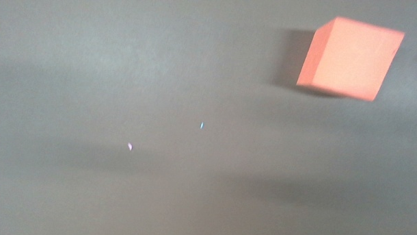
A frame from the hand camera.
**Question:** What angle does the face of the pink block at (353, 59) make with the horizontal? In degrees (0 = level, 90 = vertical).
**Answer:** 2 deg

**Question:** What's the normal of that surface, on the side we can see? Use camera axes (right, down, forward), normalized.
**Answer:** x=-0.10, y=0.12, z=-0.99

